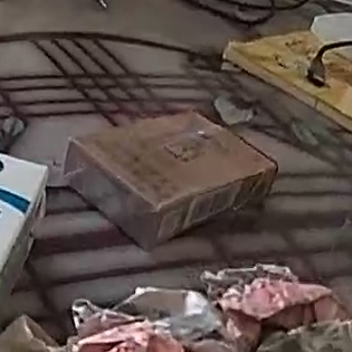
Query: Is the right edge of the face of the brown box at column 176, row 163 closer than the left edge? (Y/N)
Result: N
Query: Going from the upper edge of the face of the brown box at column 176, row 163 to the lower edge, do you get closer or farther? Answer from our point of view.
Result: Closer.
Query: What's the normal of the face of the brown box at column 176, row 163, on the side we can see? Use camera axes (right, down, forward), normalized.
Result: (0.27, -0.81, -0.52)
